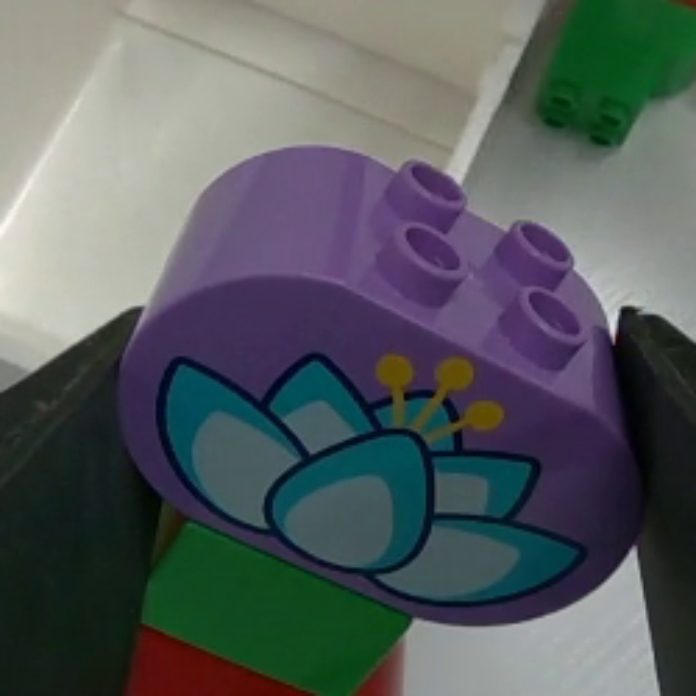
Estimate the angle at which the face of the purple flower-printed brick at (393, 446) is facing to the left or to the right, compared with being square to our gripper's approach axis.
to the left by 2°
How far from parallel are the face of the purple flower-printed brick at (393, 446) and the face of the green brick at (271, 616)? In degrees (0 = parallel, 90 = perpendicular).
2°
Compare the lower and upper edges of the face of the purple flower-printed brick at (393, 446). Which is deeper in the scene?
the lower edge
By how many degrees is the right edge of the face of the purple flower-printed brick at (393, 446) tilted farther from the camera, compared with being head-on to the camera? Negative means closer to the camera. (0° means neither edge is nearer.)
-5
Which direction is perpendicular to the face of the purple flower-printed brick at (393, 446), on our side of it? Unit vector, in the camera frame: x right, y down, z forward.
[-0.10, 0.54, -0.84]
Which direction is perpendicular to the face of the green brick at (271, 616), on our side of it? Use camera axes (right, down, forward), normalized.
[-0.10, 0.57, -0.82]
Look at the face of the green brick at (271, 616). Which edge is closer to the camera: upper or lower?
the upper edge
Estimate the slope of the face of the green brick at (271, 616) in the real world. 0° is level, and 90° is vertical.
46°
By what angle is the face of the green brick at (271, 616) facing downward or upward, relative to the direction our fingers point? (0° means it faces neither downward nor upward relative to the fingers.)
upward by 23°
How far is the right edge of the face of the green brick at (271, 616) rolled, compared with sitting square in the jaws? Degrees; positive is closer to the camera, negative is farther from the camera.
2
